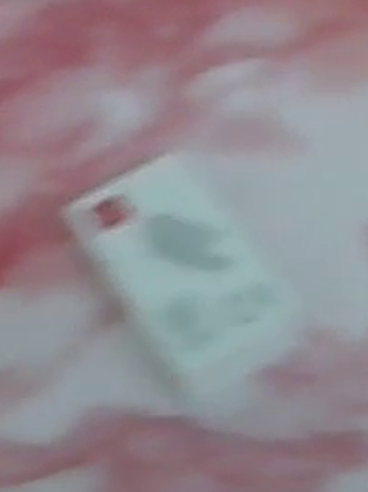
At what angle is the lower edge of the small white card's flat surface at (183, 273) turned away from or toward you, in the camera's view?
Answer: Toward me by 32°
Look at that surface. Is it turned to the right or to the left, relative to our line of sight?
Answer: To the left
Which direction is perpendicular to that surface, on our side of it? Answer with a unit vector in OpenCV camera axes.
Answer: x=-0.16, y=-0.54, z=-0.82
